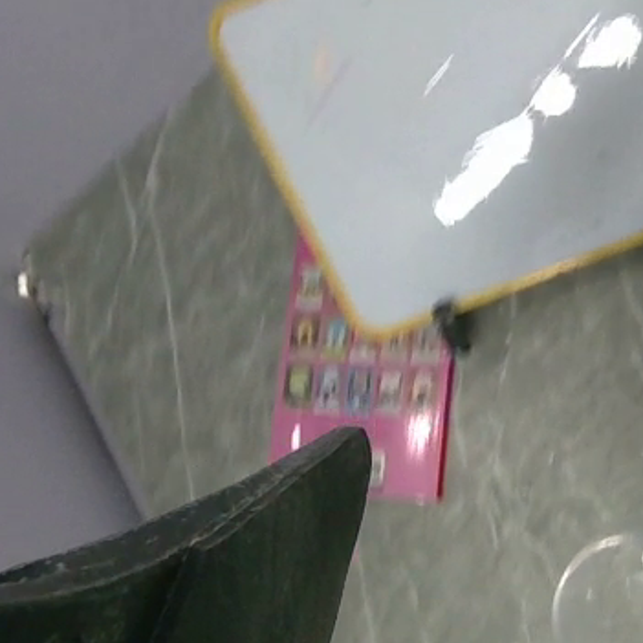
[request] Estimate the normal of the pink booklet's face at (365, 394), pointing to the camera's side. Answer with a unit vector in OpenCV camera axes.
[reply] x=-0.55, y=-0.18, z=-0.82
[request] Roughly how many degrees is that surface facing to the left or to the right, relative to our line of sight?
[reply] 30° left
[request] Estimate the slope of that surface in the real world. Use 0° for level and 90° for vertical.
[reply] 1°
